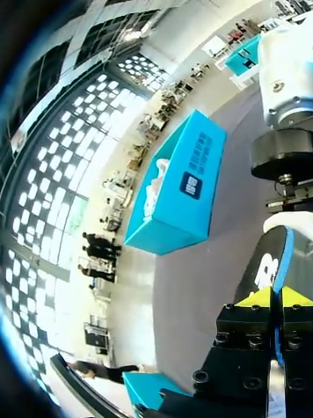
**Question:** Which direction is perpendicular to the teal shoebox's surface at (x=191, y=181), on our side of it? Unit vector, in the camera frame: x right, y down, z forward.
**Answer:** [0.36, -0.30, -0.88]

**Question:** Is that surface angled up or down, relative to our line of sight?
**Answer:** up

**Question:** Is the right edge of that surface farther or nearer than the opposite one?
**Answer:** farther

